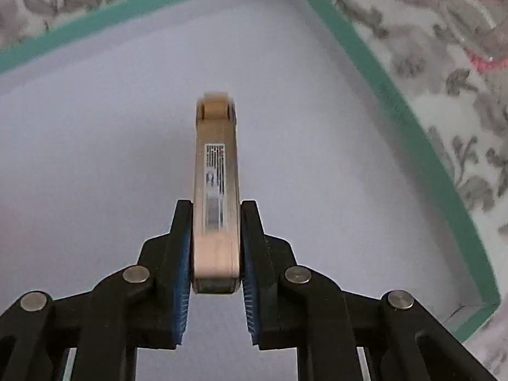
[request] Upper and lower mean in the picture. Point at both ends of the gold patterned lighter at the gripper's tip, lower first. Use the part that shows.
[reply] (215, 294) and (218, 92)
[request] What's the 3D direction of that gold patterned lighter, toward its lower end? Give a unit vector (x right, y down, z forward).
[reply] [0.05, 0.86, -0.50]
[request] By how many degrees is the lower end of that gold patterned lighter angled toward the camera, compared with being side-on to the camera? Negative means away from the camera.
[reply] 33
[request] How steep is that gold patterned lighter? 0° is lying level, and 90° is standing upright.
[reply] 15 deg
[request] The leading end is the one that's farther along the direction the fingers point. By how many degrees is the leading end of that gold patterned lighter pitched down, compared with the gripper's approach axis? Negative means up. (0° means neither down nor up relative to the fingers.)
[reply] -33
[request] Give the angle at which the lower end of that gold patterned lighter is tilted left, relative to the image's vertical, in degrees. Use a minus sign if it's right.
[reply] 1
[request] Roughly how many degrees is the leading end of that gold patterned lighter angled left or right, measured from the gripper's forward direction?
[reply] 1 deg right
